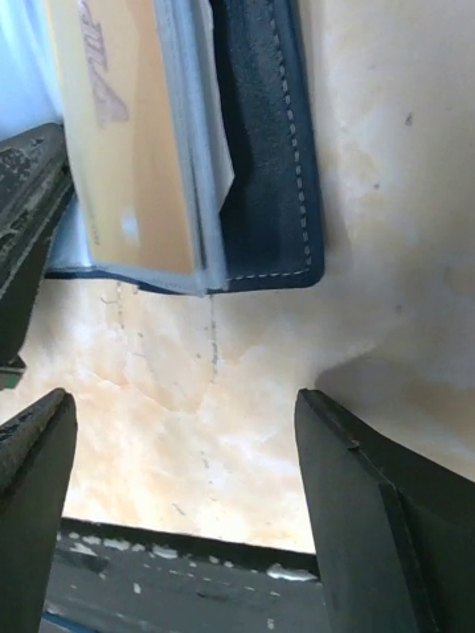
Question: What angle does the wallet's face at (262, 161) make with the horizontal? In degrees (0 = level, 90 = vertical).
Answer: 4°

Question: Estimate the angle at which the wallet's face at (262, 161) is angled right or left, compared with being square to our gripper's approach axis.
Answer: left by 39°

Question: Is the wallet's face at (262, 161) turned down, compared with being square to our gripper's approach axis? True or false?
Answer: false

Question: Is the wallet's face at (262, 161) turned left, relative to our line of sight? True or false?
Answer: true

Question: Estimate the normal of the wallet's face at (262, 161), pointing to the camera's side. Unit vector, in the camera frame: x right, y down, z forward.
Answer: [-0.54, 0.32, -0.78]

